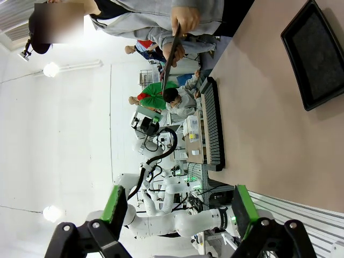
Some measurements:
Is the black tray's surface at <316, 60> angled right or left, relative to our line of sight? Left.
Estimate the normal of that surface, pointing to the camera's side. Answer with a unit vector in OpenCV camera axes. [-0.99, 0.05, -0.15]
